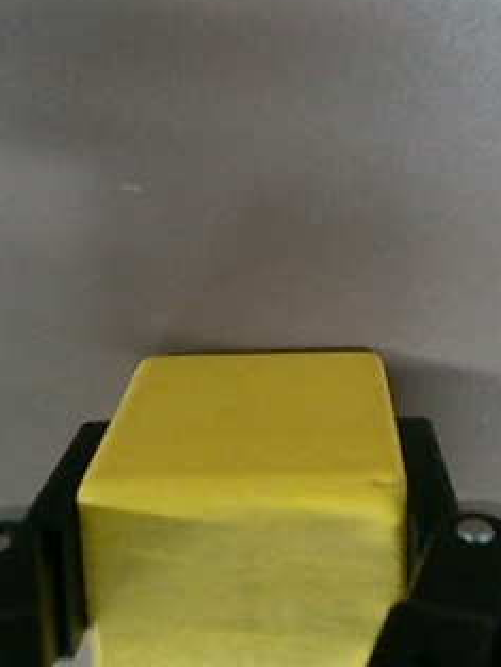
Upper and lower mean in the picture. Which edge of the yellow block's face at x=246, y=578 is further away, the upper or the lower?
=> the lower edge
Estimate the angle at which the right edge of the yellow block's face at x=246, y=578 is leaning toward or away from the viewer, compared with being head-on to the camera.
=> toward the viewer by 5 degrees
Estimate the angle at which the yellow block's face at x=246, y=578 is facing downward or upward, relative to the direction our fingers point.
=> downward by 4 degrees
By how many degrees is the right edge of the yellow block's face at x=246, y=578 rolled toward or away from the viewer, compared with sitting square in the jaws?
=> toward the viewer by 1 degree
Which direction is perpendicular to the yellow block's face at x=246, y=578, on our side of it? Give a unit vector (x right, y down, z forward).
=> (-0.08, 0.38, -0.92)
